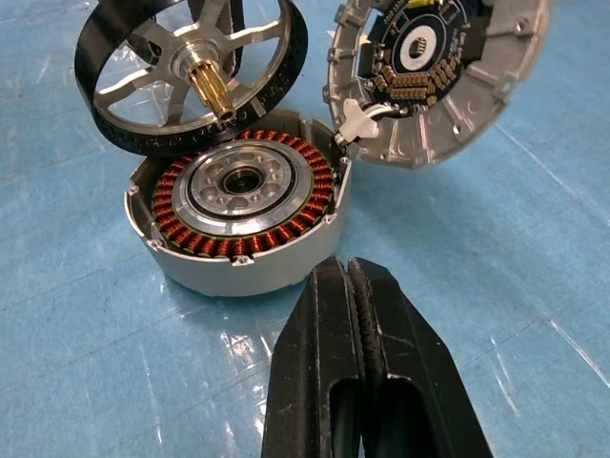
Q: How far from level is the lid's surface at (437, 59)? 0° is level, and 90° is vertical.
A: 61°.
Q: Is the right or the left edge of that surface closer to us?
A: Right.
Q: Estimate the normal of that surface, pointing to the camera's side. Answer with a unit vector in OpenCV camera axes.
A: (-0.84, -0.03, -0.55)
